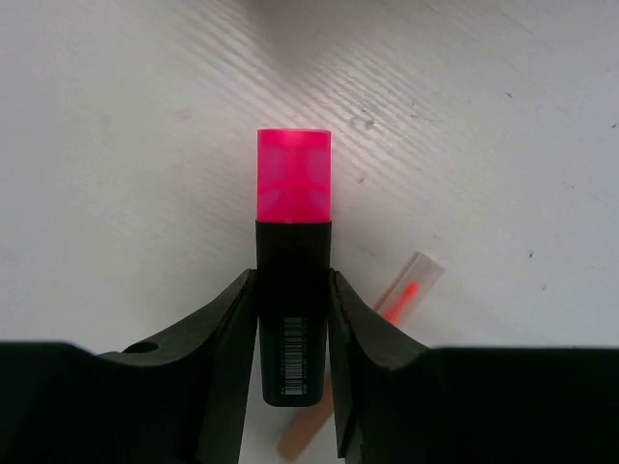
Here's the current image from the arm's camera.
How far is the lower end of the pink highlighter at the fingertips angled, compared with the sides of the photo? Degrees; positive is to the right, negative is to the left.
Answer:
-1
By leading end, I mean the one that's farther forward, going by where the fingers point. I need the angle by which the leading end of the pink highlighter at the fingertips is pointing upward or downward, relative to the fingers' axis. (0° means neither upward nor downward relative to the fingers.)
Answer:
Up by 46 deg
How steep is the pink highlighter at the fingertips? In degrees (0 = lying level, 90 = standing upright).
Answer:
4 deg
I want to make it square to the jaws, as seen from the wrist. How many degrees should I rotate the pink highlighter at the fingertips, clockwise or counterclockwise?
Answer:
Turn it CCW by 1 deg
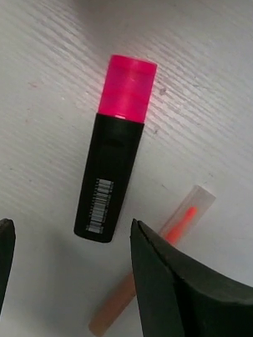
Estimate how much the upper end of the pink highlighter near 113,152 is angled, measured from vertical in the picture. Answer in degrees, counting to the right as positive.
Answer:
12
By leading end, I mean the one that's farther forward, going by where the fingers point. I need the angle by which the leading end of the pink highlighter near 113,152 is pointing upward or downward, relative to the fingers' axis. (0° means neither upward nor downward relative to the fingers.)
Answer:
Up by 55 deg
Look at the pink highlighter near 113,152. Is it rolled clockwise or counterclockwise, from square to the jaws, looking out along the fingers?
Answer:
CW
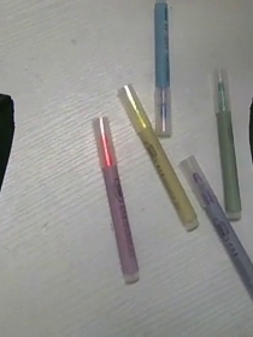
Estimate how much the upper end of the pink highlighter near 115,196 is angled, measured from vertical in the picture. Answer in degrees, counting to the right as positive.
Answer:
-12
